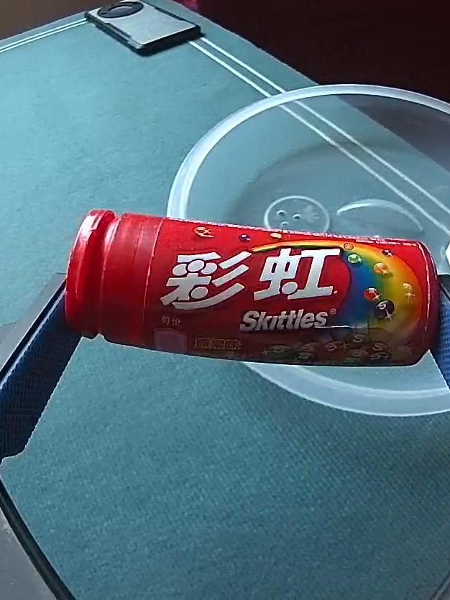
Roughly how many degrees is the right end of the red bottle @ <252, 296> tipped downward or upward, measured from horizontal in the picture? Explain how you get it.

Ends: right <438, 308>; left <68, 268>
Result: downward by 6 deg

